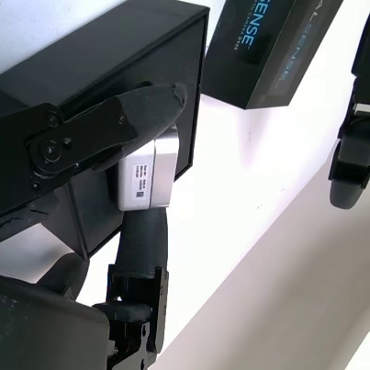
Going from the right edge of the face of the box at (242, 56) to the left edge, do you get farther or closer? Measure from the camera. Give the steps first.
Normal (right, down, forward): x=-0.43, y=0.22, z=-0.87
Result: Farther

